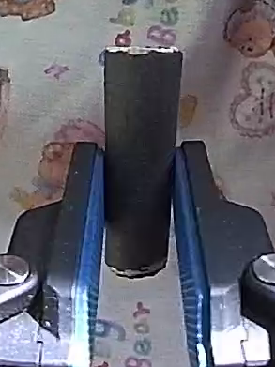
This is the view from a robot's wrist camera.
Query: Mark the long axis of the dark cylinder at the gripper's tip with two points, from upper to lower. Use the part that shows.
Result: x=142, y=47 and x=136, y=276
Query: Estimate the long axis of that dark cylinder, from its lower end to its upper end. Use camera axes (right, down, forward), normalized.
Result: x=0.03, y=-0.96, z=-0.26
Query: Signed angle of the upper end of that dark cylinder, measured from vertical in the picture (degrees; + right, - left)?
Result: 2
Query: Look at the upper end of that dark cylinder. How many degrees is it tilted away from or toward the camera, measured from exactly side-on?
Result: 14° toward the camera
